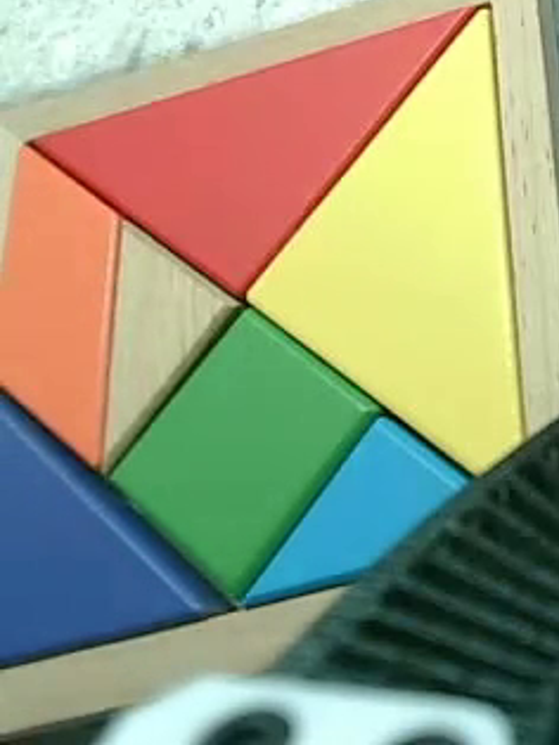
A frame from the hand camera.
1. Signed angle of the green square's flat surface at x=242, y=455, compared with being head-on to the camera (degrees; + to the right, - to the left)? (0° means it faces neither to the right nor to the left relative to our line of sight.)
-38
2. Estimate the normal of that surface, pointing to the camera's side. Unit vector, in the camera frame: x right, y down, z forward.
[-0.59, -0.25, -0.77]
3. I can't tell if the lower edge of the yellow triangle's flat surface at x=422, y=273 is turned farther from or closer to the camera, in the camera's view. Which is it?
closer
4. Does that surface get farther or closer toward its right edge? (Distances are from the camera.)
closer
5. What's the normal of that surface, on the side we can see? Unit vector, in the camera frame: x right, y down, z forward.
[-0.57, -0.28, -0.77]
